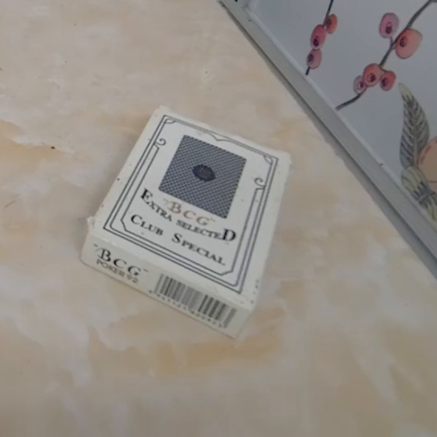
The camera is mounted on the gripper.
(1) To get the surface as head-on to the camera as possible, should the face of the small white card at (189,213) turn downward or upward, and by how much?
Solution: Turn it 45° down
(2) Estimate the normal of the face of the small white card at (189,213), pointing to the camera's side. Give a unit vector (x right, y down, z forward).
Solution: [0.32, -0.67, -0.67]
